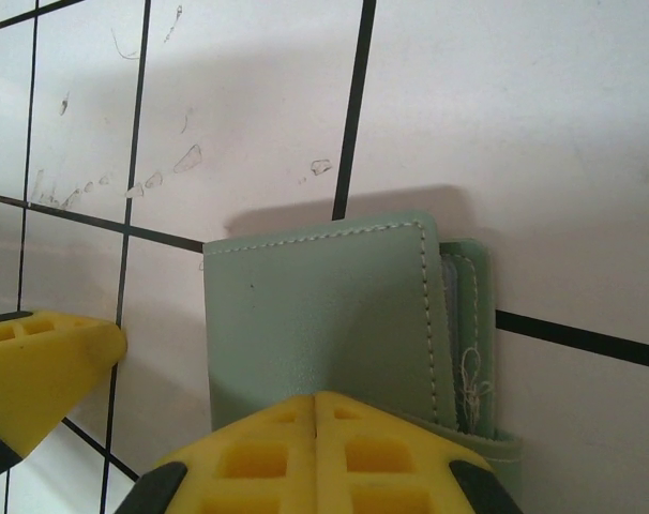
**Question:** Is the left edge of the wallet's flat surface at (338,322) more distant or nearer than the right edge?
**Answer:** more distant

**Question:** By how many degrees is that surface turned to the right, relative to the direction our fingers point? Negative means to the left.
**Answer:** -34

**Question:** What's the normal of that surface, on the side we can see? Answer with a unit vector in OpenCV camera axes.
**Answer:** x=-0.49, y=-0.02, z=-0.87

